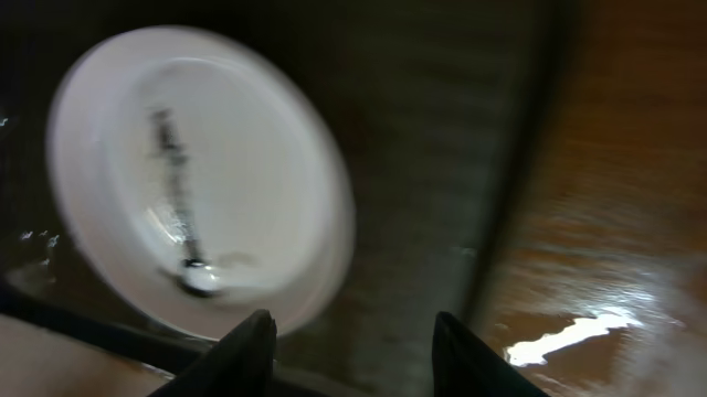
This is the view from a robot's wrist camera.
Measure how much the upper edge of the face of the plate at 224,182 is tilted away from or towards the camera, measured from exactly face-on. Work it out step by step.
Normal (right, down, forward): [-0.23, 0.31, -0.92]
Result: towards the camera by 19°
